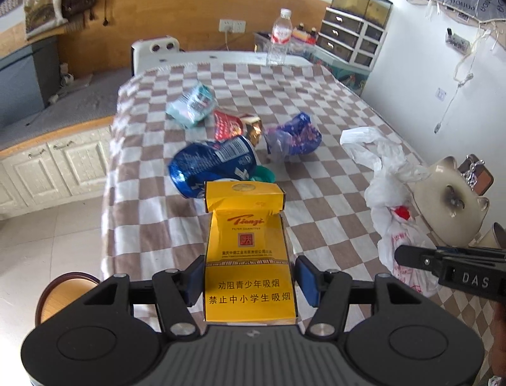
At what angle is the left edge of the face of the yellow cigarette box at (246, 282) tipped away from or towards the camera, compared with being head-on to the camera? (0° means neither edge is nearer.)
0°.
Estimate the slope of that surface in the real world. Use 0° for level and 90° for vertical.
11°.
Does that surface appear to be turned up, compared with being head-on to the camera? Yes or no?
Yes.
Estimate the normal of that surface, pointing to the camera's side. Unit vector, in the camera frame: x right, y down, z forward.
(0.03, -0.55, -0.83)
